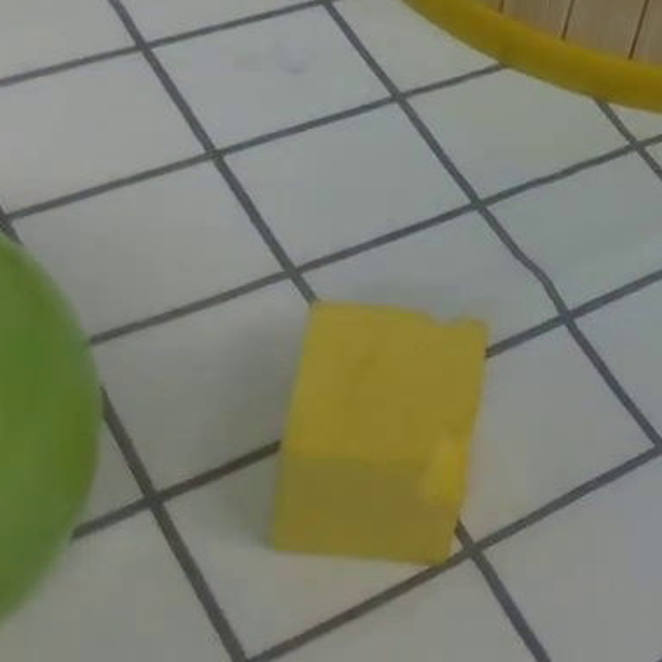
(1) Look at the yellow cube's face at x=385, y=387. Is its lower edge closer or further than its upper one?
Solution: closer
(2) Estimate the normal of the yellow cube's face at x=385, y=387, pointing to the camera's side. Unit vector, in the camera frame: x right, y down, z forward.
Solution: x=0.06, y=-0.58, z=-0.81
